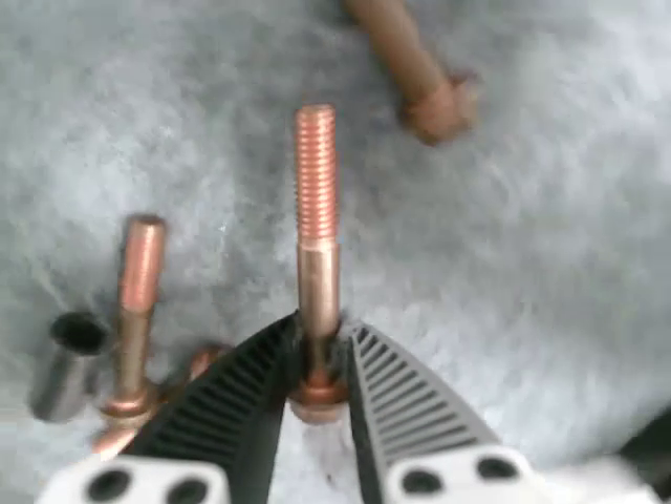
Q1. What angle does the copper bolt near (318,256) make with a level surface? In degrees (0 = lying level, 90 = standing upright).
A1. 14°

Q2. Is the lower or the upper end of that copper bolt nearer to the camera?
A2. upper

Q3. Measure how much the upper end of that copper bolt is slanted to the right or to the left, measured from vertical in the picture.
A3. 0°

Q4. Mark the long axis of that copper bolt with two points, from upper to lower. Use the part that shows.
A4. (318,105) and (318,407)

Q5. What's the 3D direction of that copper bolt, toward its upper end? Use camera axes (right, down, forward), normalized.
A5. (0.01, -0.94, -0.35)

